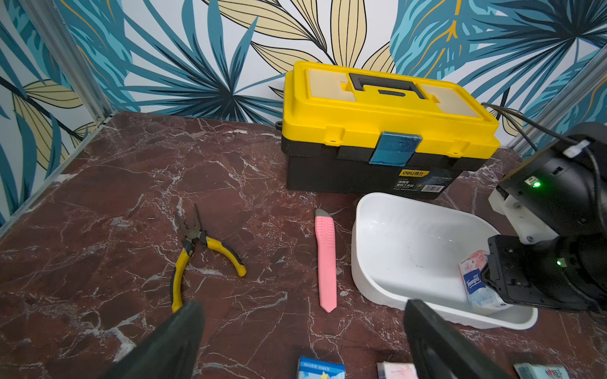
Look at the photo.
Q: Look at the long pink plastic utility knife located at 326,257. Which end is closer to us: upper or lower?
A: the lower end
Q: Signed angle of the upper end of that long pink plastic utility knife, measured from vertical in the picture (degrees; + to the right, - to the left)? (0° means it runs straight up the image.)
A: -3
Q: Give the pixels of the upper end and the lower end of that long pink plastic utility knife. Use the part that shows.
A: 324,208 and 329,312
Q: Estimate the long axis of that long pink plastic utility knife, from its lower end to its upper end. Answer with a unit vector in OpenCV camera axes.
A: (0.02, -0.79, 0.61)
